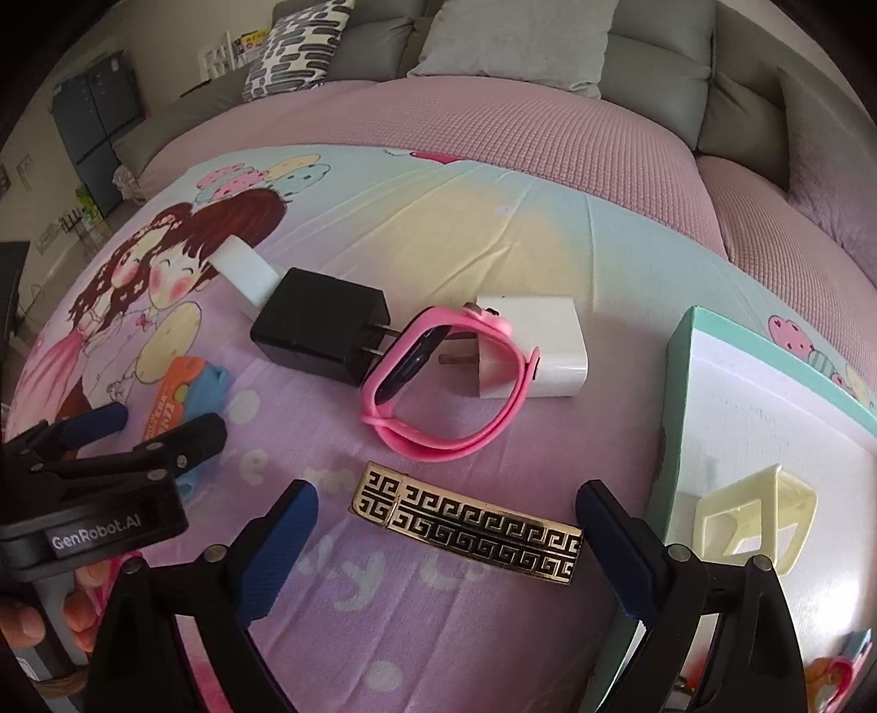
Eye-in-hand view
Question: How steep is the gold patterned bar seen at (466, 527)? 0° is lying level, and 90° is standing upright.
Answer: 1 degree

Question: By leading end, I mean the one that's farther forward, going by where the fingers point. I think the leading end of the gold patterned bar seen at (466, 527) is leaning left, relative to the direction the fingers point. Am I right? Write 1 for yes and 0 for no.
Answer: 1

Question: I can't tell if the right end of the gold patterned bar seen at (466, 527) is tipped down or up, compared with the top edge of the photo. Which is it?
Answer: Down

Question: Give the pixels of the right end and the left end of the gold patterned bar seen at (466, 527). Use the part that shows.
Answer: (577, 562) and (359, 483)

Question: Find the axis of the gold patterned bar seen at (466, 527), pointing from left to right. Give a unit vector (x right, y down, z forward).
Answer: (0.92, 0.28, -0.27)

